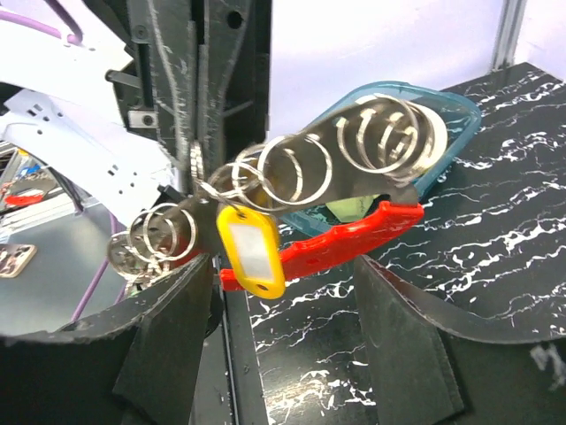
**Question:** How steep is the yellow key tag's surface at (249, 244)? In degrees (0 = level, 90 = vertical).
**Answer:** 76 deg

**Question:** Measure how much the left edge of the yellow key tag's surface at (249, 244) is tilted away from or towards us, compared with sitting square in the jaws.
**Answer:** 14 deg away

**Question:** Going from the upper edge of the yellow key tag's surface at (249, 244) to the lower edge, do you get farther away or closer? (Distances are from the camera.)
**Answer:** farther away

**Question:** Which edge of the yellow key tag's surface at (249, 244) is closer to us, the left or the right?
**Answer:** right

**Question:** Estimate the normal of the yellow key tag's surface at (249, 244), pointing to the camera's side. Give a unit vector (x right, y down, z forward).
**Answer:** (-0.25, 0.58, -0.78)

